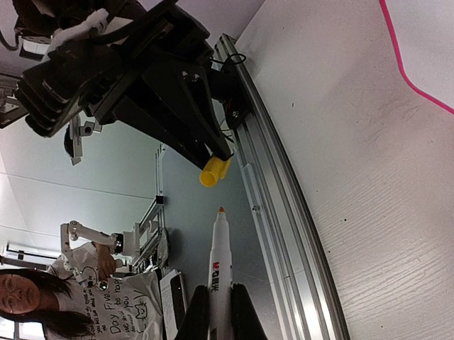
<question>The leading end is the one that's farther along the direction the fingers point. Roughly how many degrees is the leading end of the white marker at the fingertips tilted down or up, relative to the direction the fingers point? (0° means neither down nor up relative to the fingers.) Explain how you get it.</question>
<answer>Ends: upper [221, 207]; lower [219, 339]
Axis, lower to upper (right, down, forward): x=-0.01, y=-0.44, z=0.90
Fingers: x=-0.02, y=-0.44, z=0.90
Result: 0°</answer>
